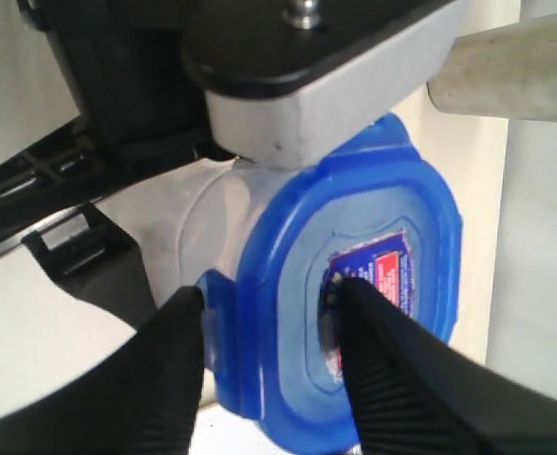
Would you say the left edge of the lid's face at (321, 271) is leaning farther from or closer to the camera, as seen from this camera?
Closer to the camera
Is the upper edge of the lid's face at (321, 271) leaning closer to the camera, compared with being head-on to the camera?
Yes
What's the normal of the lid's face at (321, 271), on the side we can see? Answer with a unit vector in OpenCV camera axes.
x=0.65, y=0.22, z=-0.73
